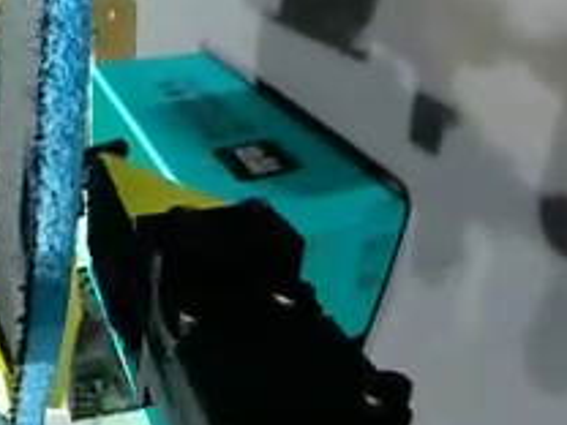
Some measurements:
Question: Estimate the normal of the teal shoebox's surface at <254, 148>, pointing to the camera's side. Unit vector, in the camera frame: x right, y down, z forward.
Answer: x=0.11, y=-0.82, z=-0.56

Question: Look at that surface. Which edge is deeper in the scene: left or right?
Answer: Right.

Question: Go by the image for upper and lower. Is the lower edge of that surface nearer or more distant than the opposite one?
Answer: Nearer.

